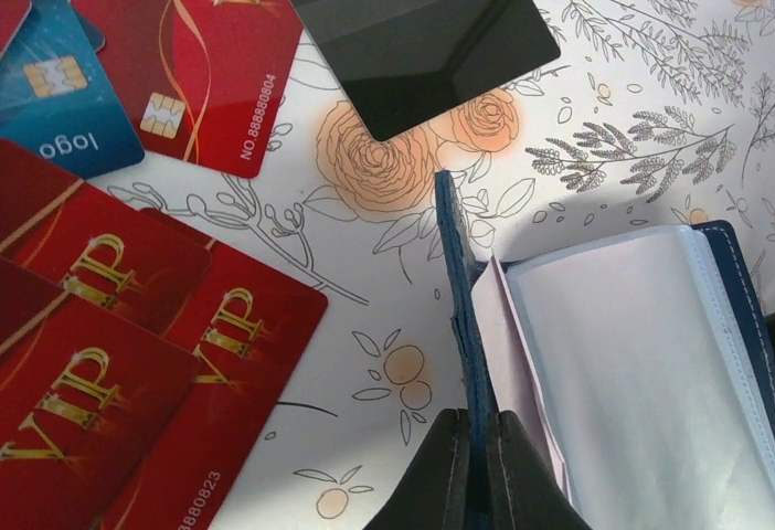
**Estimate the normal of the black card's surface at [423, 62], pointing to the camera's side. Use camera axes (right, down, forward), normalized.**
x=0.24, y=-0.15, z=-0.96

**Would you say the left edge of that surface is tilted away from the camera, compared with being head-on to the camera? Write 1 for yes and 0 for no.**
0

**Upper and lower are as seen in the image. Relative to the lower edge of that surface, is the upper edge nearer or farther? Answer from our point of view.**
farther

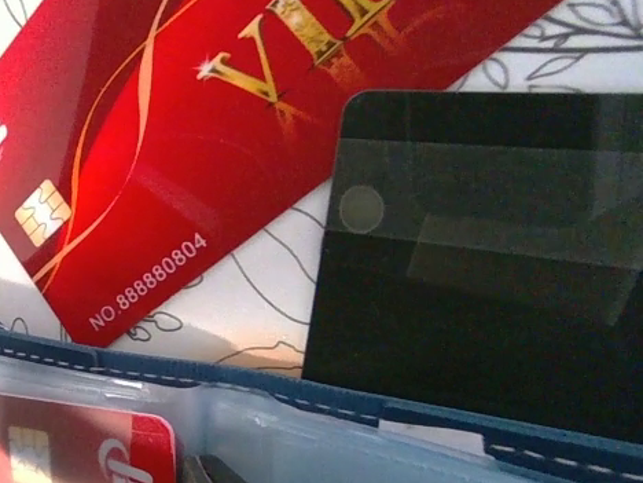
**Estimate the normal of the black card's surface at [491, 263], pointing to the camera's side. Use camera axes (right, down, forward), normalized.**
x=-0.17, y=0.13, z=-0.98

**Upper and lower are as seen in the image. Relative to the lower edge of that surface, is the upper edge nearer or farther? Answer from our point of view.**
nearer

